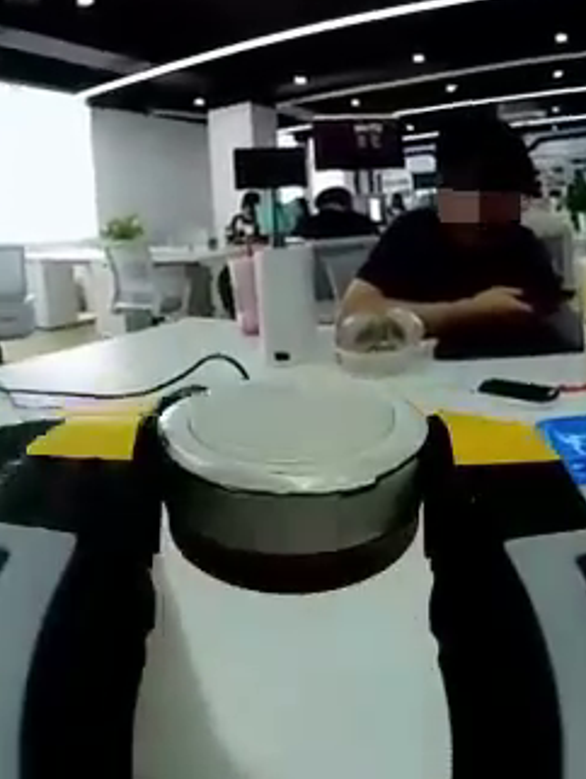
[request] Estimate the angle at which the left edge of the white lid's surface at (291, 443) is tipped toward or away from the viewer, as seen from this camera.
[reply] 0 degrees
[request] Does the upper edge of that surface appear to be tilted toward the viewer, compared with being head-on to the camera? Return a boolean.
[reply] False
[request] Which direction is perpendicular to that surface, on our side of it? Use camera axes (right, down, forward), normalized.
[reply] [0.00, -0.84, -0.55]
